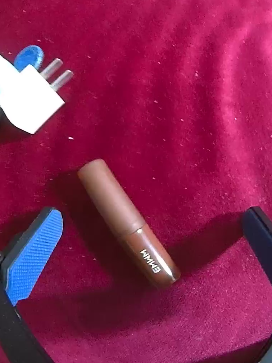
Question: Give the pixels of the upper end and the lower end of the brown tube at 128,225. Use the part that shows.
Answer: 90,161 and 170,285

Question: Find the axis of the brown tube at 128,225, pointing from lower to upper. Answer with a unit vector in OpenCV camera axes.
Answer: (-0.53, -0.84, 0.14)

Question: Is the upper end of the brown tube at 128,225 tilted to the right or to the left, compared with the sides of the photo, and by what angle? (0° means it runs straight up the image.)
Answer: Left by 33°.

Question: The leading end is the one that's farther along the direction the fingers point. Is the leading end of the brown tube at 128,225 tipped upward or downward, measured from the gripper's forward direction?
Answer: Up.

